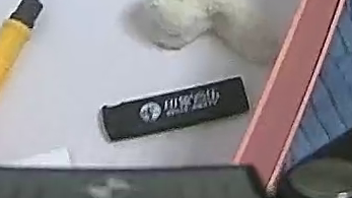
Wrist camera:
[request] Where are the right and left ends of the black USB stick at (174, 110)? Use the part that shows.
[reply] (246, 93) and (101, 125)
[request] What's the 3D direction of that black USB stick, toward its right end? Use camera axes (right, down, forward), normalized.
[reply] (0.98, -0.22, -0.01)
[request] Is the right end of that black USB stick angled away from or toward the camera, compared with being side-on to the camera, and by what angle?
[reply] 1 degree toward
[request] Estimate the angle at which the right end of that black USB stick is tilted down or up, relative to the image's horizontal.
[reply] 13 degrees up
